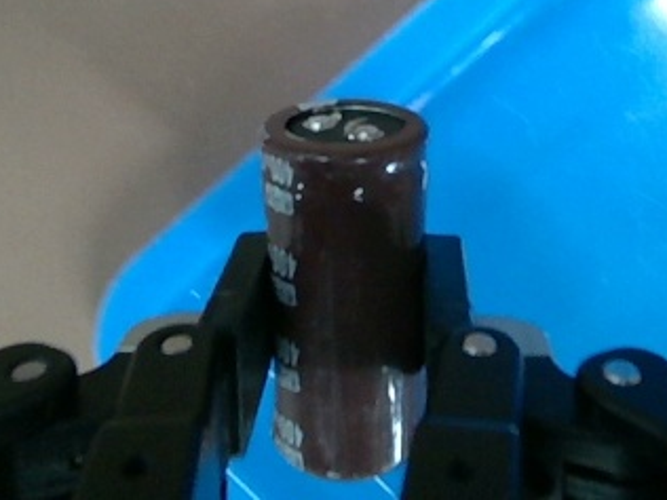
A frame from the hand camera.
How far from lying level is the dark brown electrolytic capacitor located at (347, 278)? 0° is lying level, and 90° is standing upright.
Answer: 2 degrees
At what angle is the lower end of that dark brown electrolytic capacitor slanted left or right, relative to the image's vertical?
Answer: left by 1 degree
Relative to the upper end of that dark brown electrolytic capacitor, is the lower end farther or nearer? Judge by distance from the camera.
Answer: farther
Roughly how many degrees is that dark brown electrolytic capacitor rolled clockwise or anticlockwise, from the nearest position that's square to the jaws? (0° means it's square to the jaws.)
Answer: clockwise by 3 degrees
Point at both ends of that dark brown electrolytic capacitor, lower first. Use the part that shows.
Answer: (343, 478) and (350, 102)
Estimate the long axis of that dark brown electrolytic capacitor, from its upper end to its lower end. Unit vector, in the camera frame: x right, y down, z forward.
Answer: [-0.01, 0.89, 0.45]
